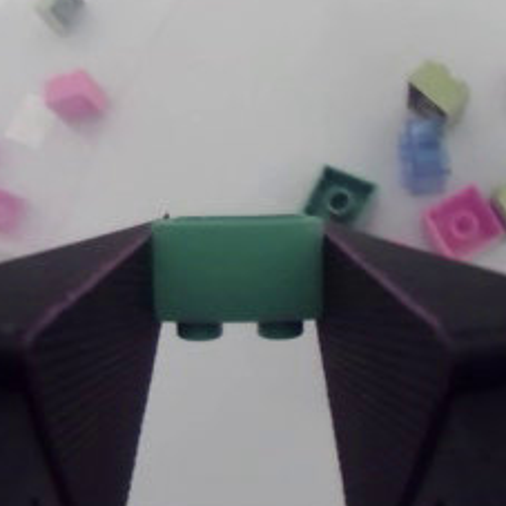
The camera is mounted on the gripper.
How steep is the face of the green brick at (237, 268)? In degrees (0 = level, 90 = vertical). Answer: 26 degrees.
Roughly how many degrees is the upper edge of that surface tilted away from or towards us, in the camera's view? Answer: Towards by 12 degrees.
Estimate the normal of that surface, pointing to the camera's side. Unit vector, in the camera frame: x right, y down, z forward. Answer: [0.02, 0.17, -0.99]
